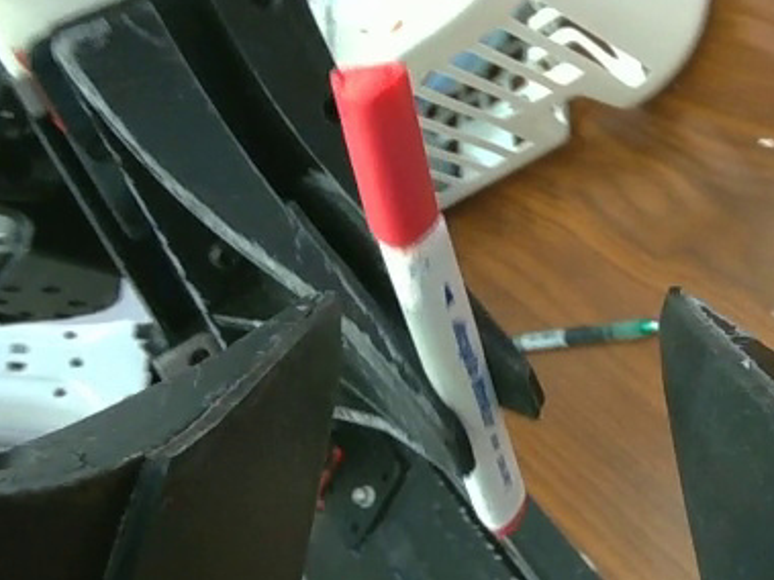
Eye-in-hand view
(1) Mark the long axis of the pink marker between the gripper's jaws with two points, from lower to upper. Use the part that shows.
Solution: (517,530) and (350,67)
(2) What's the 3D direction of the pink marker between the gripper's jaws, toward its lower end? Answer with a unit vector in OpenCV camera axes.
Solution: (0.30, 0.74, 0.60)
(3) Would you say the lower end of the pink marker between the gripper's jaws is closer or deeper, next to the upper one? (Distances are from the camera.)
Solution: deeper
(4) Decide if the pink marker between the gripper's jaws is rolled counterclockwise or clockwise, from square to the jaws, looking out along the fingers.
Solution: counterclockwise
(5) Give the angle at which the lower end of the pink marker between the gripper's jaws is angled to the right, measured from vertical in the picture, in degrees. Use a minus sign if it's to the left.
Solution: 20
